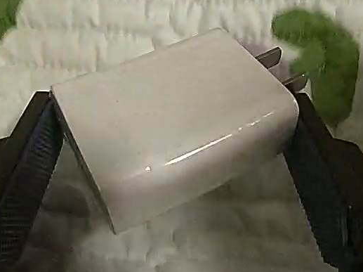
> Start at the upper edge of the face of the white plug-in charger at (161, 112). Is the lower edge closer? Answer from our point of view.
Yes.
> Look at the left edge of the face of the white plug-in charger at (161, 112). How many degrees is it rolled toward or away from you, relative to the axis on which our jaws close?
1° away.
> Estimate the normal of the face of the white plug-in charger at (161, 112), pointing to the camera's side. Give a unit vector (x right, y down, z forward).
[0.01, -0.55, -0.83]
